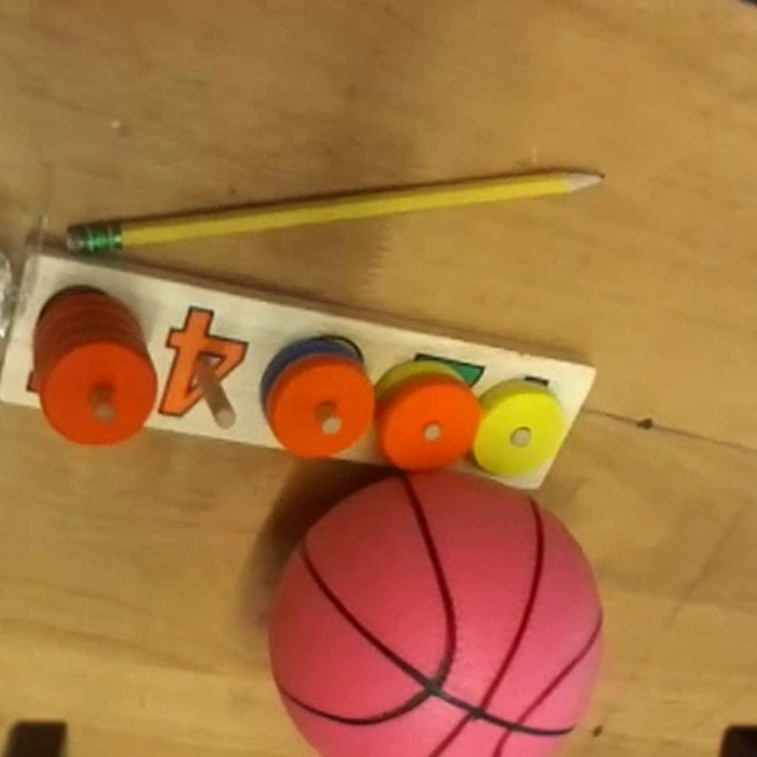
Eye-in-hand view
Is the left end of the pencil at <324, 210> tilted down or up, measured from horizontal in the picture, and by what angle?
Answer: 7 degrees down
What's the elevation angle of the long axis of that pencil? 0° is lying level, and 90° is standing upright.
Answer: 0 degrees
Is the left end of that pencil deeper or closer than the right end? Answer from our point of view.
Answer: Closer
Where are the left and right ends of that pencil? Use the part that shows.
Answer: <66, 241> and <601, 177>
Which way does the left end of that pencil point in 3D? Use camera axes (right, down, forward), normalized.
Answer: x=-0.95, y=0.12, z=-0.30
